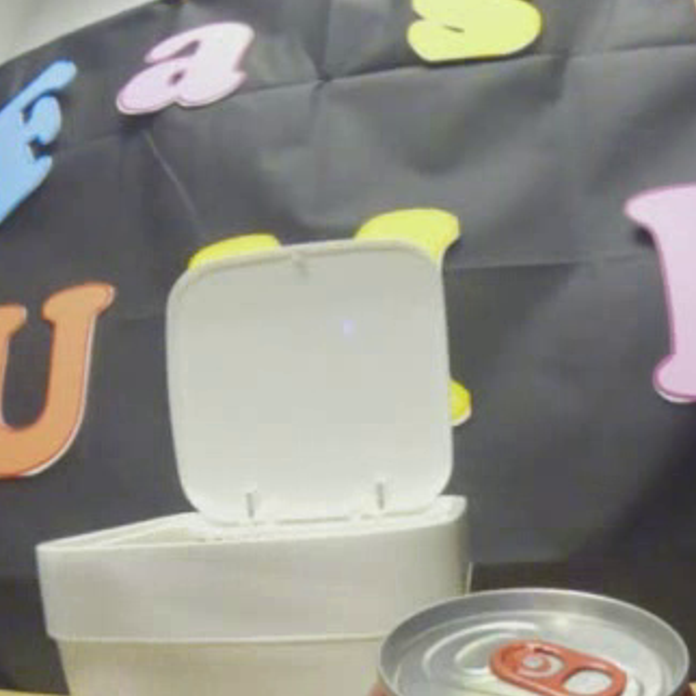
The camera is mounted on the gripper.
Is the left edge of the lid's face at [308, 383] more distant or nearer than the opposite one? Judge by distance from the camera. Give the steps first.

Normal (right, down, forward): [-0.19, -0.15, -0.97]
Result: More distant

